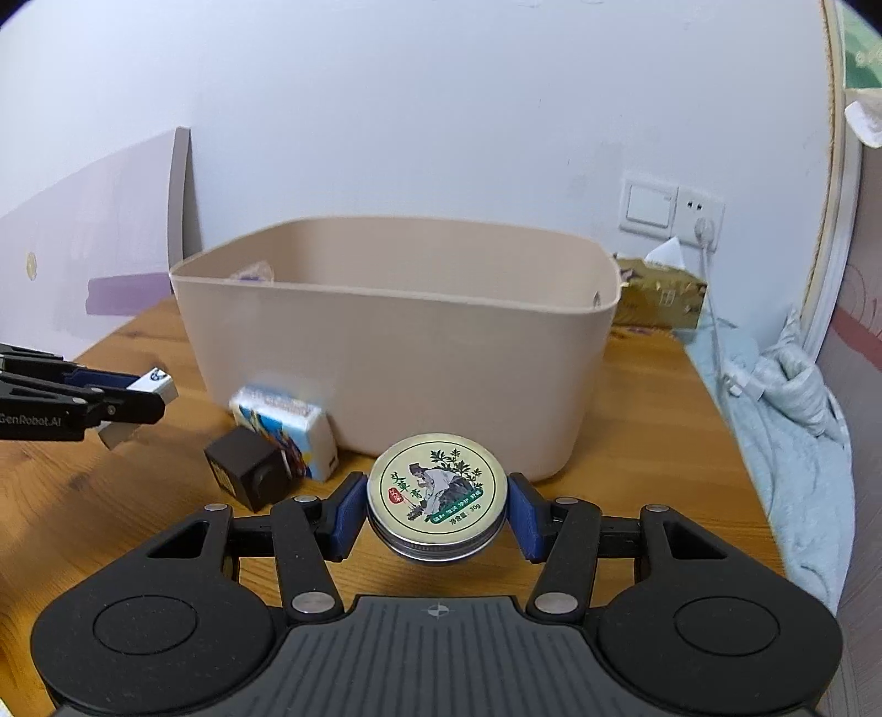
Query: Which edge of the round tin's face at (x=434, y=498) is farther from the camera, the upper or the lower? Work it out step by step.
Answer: Normal (right, down, forward): [-0.03, -0.77, -0.64]
Result: Upper
